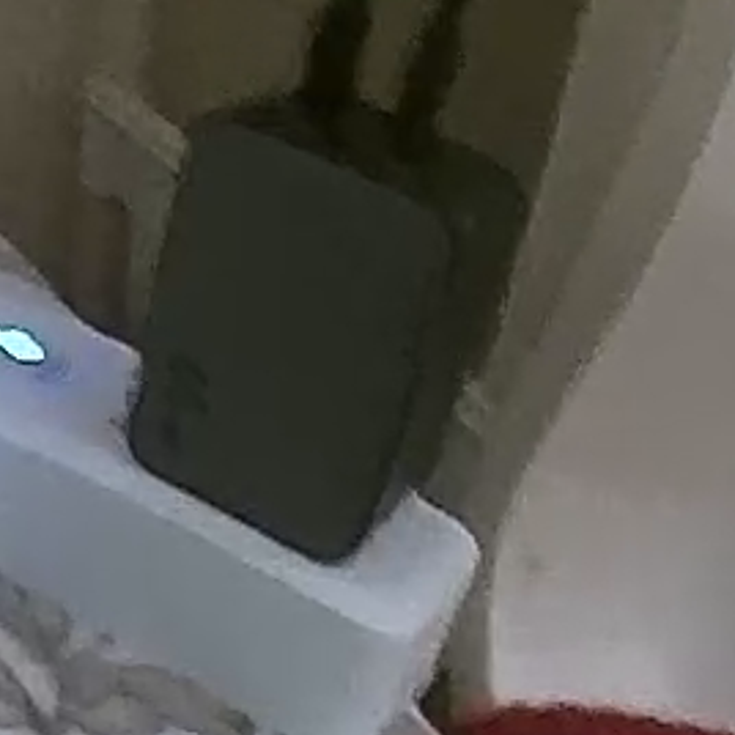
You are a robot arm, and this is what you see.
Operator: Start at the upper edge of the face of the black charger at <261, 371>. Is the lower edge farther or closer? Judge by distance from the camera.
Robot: Farther.
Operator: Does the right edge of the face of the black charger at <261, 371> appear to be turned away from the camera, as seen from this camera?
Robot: Nope.
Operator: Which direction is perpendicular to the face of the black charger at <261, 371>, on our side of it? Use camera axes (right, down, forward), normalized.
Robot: x=-0.34, y=0.33, z=-0.88
